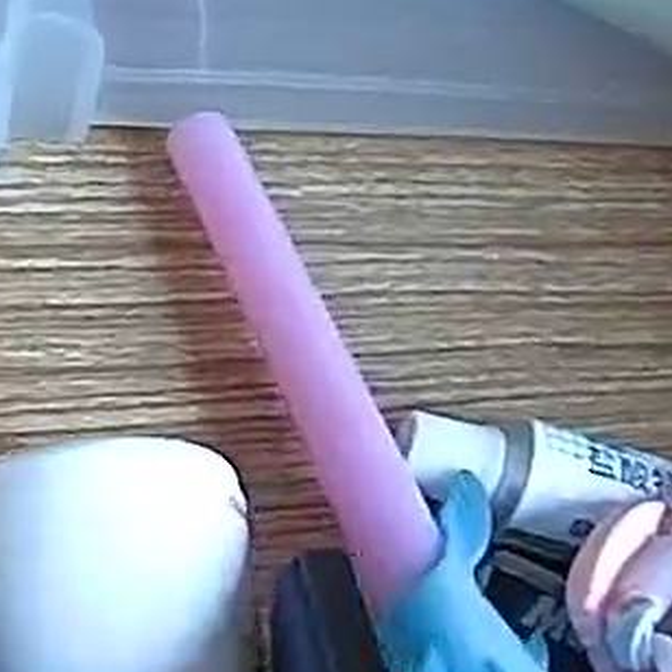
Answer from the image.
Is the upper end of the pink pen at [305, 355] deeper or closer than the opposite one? deeper
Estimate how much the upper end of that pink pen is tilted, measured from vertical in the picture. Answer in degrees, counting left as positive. 26
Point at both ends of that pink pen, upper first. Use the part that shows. [188, 117] and [419, 594]
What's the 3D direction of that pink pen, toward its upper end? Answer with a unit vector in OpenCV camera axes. [-0.39, -0.77, 0.51]
